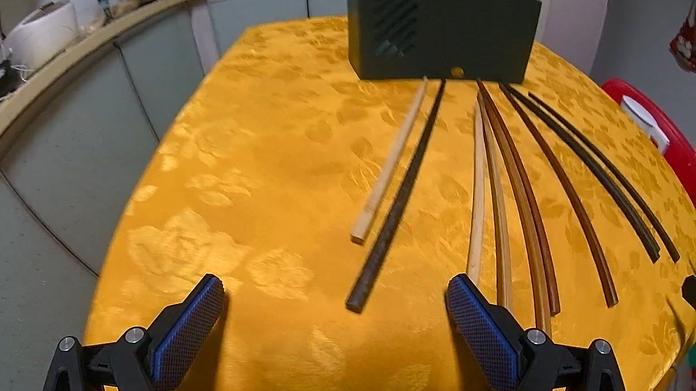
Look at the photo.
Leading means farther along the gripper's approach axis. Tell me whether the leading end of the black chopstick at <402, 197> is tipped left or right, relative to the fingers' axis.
Right.
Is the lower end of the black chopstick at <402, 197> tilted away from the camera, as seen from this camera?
No.
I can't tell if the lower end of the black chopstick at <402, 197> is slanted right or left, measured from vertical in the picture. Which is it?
Left.
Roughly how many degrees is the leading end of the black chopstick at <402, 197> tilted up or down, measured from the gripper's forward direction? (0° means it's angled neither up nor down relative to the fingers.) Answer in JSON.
{"direction": "up", "degrees": 34}
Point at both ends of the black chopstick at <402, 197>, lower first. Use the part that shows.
<351, 311> and <444, 80>
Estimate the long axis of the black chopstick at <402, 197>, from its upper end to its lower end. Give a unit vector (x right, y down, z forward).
[-0.40, 0.67, -0.62]
